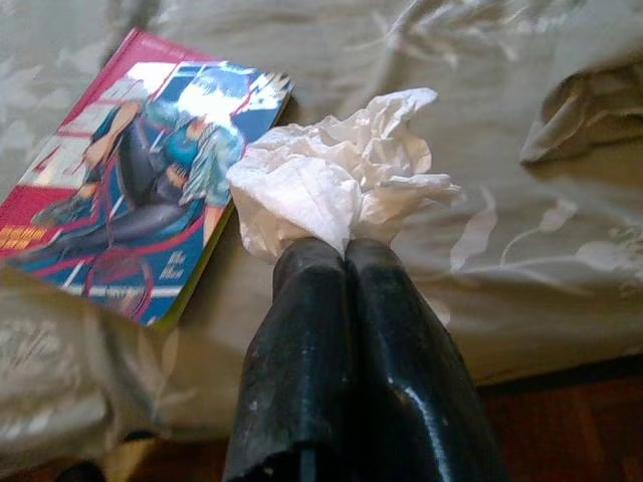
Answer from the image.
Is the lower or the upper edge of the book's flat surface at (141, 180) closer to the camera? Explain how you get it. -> Normal (right, down, forward): x=0.04, y=-0.31, z=-0.95
Result: Lower
